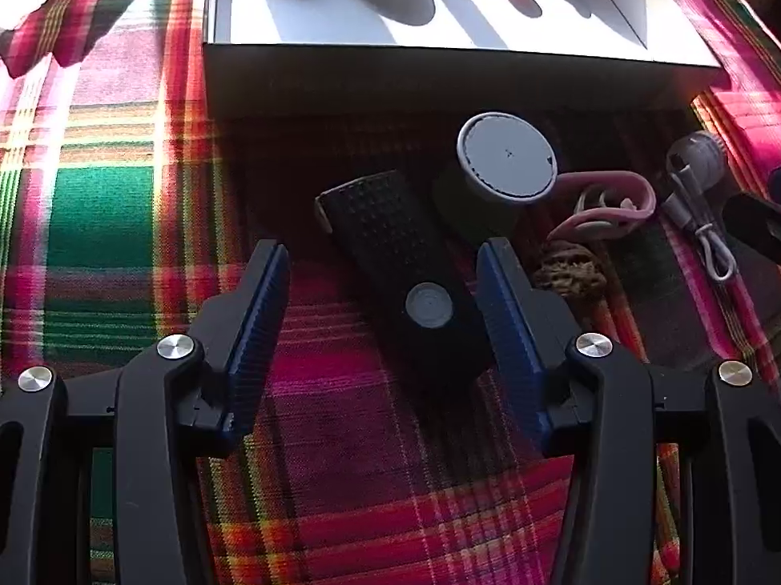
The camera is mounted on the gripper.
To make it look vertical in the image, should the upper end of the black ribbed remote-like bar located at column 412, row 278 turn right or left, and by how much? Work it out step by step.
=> Ends: upper column 351, row 175; lower column 474, row 379
Result: turn it right by 31°
